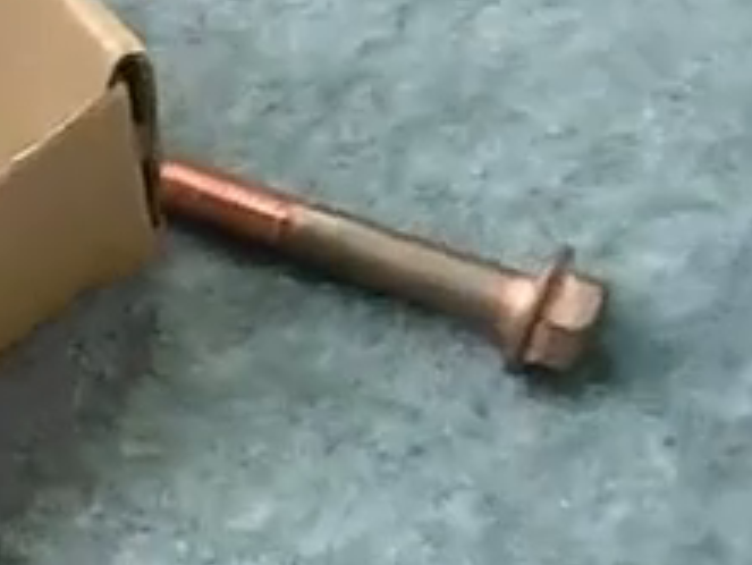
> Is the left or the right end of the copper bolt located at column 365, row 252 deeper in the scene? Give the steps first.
Ends: right column 593, row 332; left column 156, row 180
Axis, left to right (right, down, forward): (0.91, 0.37, -0.21)
Result: the left end
